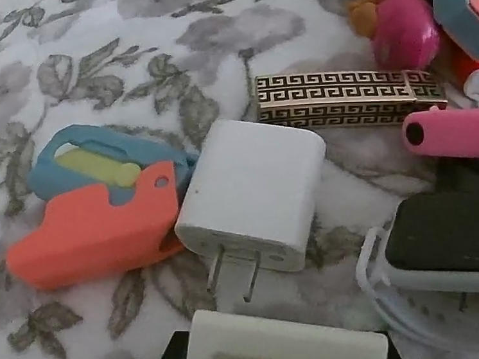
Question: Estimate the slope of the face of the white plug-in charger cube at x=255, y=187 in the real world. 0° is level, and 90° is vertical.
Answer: 3 degrees

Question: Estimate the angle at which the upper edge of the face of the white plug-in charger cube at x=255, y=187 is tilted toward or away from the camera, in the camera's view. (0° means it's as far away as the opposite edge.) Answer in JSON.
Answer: {"direction": "away", "degrees": 30}

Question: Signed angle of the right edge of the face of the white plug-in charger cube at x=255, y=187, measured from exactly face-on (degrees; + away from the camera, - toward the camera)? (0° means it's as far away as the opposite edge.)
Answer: -5

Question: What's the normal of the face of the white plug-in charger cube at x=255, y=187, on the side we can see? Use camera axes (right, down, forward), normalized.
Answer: (-0.12, -0.51, -0.85)

